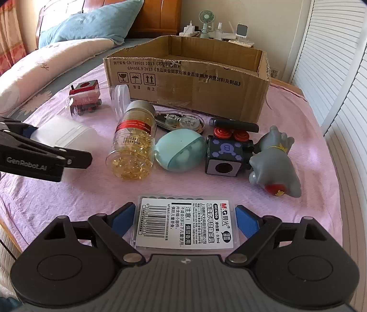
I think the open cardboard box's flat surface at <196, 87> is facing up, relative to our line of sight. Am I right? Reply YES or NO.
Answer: NO
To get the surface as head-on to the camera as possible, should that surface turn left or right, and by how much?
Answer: Turn it 18 degrees right.
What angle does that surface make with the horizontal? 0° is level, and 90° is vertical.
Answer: 90 degrees.
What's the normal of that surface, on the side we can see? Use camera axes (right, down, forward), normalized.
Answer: x=-0.34, y=0.69, z=-0.64
